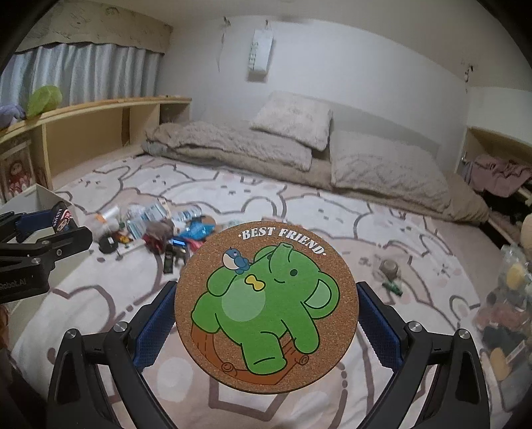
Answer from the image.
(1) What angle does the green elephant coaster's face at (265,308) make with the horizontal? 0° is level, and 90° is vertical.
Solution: 25 deg
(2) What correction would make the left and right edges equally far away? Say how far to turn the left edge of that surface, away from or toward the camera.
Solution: Turn it toward the camera by 1 deg
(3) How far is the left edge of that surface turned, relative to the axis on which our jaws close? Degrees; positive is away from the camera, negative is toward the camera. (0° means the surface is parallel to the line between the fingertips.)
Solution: 0
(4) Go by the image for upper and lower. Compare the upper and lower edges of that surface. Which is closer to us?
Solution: The lower edge
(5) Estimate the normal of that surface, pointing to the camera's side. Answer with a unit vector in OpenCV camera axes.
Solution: (-0.01, -0.62, -0.79)
